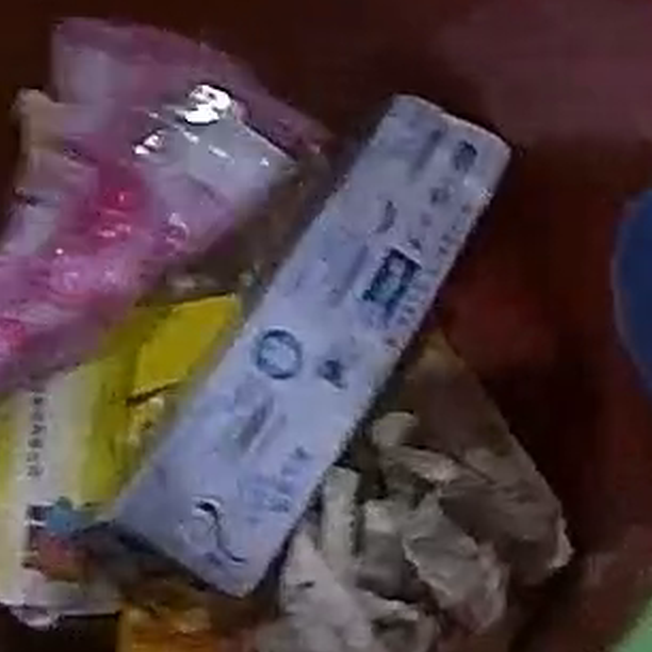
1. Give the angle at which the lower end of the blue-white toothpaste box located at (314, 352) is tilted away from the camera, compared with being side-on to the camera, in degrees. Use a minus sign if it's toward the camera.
-23
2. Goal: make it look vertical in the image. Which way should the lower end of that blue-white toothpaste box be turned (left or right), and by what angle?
Turn it 30° right.
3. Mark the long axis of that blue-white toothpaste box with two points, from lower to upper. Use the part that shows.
(167, 587) and (449, 109)
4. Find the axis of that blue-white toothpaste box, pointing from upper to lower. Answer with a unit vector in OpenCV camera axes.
(-0.45, 0.80, -0.39)
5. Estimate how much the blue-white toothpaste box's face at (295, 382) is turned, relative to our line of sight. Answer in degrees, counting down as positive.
-17
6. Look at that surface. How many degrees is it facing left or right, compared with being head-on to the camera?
13° right.
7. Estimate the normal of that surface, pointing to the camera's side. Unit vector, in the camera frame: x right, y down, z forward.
(0.24, -0.32, -0.92)
